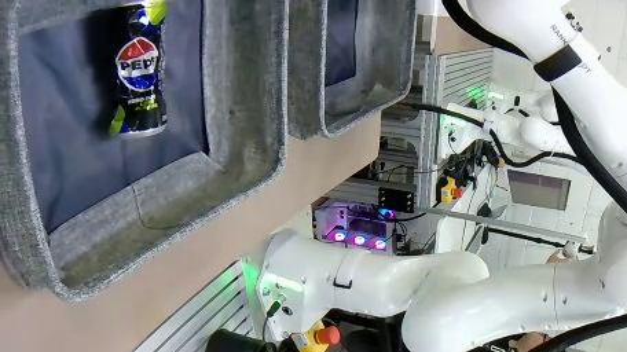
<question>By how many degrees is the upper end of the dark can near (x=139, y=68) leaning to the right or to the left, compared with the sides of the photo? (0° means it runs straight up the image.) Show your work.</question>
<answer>Ends: upper (x=141, y=1); lower (x=141, y=136)
Result: 0°</answer>
